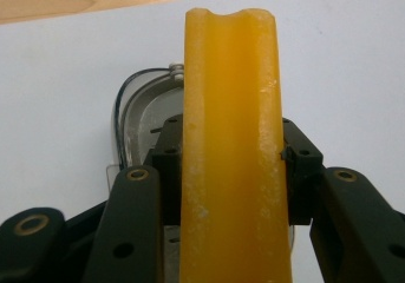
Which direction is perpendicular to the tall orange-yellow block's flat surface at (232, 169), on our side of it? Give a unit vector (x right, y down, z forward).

[-0.03, -0.22, -0.98]

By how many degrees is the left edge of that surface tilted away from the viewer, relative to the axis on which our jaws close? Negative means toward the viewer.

0

